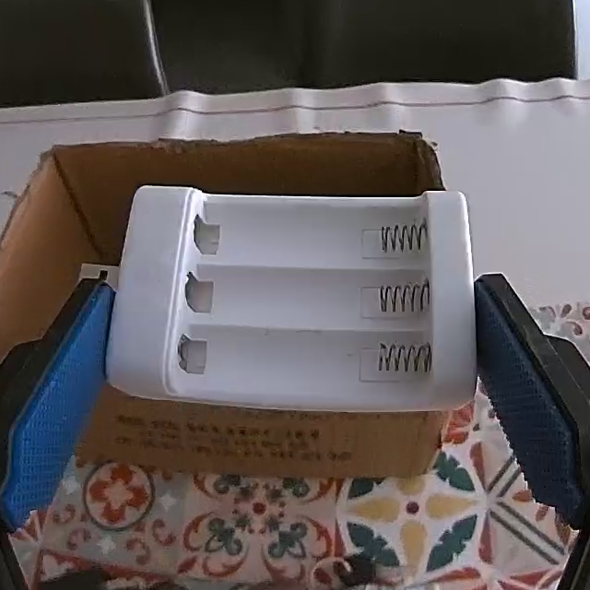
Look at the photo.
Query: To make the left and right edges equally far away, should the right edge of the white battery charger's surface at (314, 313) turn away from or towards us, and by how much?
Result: Turn it 3 degrees away from us
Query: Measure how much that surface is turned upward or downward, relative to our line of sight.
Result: 8 degrees upward
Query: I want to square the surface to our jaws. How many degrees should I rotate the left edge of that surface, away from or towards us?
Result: Turn it 6 degrees towards us
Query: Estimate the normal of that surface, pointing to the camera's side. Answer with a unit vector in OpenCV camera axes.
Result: [-0.09, -0.17, -0.98]
